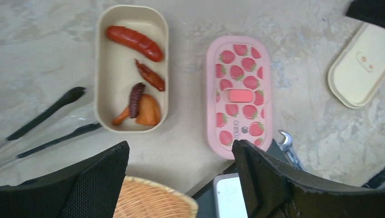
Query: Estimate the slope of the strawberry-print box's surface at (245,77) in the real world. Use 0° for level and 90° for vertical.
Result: 0°.
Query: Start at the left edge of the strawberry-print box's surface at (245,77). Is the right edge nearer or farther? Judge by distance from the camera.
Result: Farther.
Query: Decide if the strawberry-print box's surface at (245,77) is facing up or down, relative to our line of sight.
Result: Up.
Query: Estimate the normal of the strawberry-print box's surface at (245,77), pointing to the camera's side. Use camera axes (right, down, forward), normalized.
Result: x=0.11, y=-0.08, z=-0.99
